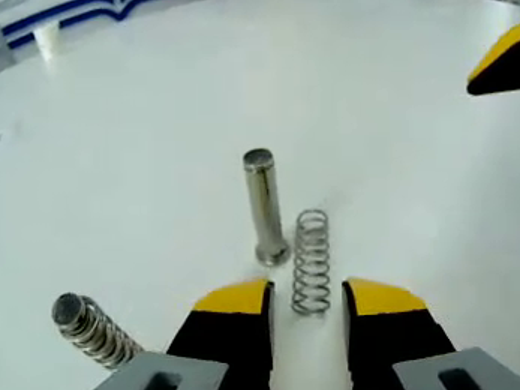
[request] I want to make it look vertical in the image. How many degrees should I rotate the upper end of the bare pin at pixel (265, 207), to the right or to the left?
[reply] turn it 8° to the right
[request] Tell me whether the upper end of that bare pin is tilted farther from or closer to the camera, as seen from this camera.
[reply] closer to the camera
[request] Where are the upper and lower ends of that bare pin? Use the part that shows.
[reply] (257, 148) and (274, 266)
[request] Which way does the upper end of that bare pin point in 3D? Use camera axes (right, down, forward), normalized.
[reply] x=-0.10, y=-0.72, z=-0.69
